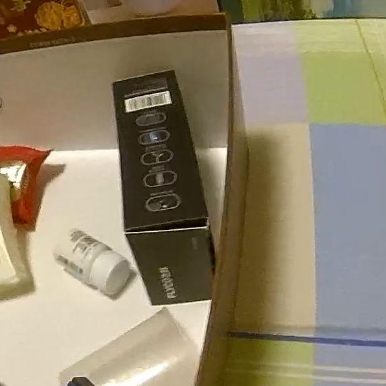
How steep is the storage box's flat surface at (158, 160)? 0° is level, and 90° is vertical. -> 1°
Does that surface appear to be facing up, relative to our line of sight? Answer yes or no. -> yes
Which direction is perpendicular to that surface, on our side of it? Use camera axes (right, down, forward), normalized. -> (-0.12, -0.63, -0.76)
